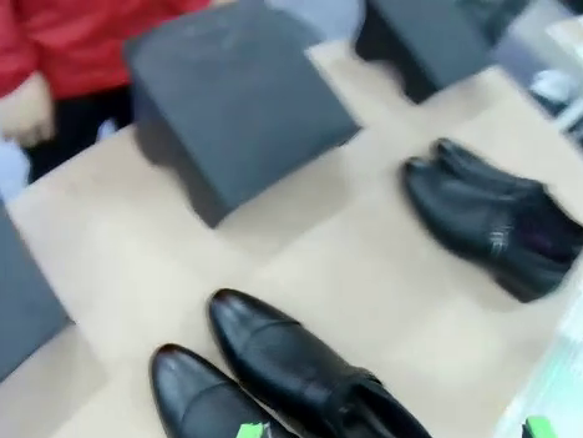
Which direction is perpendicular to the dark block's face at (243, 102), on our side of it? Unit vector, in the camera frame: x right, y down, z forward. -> (0.38, -0.33, -0.86)
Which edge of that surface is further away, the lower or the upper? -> The upper edge
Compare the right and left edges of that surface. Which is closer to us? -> The left edge
